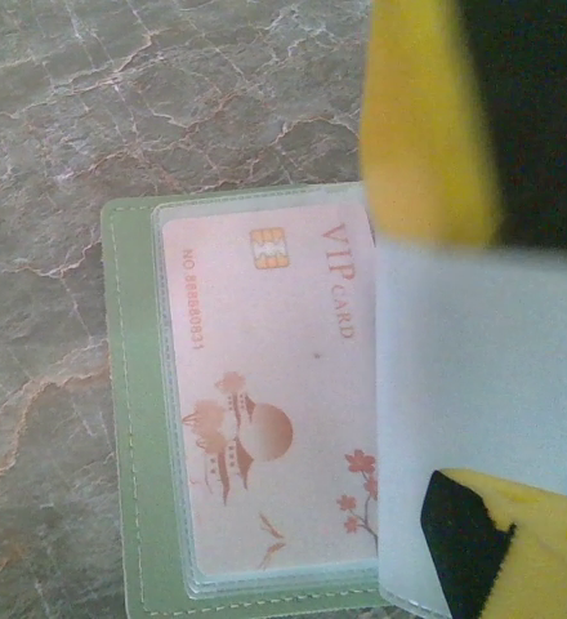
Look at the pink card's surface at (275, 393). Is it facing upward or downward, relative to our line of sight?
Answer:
upward
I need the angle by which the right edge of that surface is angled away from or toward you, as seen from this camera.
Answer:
away from me by 8°
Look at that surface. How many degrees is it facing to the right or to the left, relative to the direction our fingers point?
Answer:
to the left by 3°
